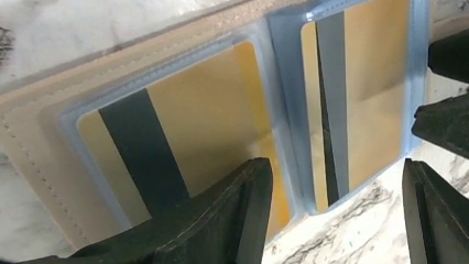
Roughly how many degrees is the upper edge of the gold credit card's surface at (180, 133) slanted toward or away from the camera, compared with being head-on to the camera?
Toward the camera by 26°.
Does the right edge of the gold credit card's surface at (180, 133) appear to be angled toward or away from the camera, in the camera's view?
Away from the camera.
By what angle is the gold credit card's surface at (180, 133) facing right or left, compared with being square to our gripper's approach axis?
Right by 44°.
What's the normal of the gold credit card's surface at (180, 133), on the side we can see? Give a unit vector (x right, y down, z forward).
(0.47, 0.40, -0.79)
